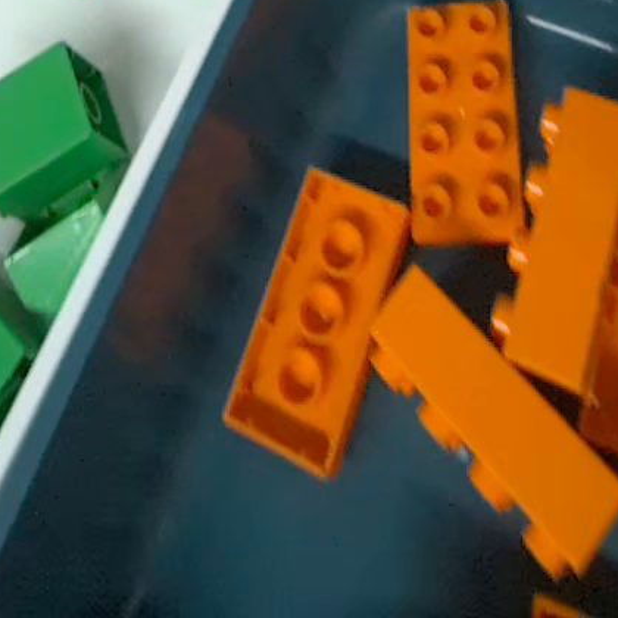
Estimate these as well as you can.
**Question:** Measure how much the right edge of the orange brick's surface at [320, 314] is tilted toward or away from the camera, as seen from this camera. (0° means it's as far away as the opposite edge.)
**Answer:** 17° toward

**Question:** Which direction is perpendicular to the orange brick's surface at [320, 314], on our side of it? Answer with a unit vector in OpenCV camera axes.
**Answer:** (-0.30, -0.13, -0.95)

